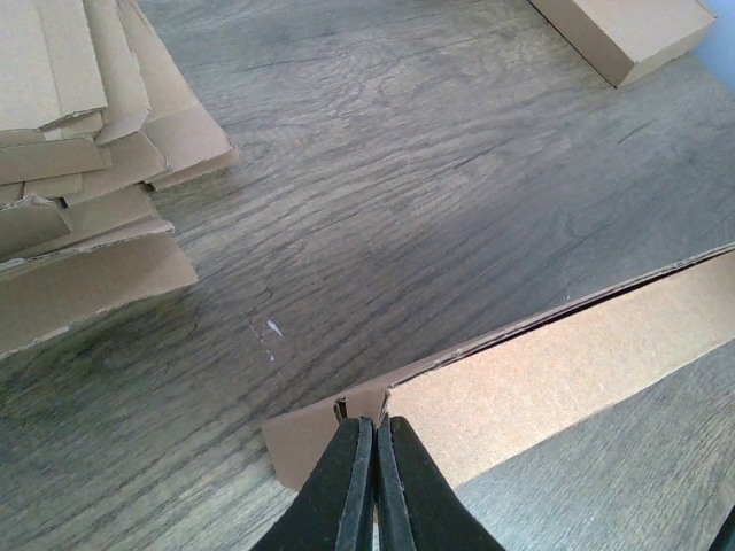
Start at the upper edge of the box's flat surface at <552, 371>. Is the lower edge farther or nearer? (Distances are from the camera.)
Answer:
nearer
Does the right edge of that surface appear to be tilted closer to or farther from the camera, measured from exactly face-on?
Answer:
farther from the camera
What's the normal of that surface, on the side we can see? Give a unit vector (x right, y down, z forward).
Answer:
x=0.34, y=-0.30, z=-0.89
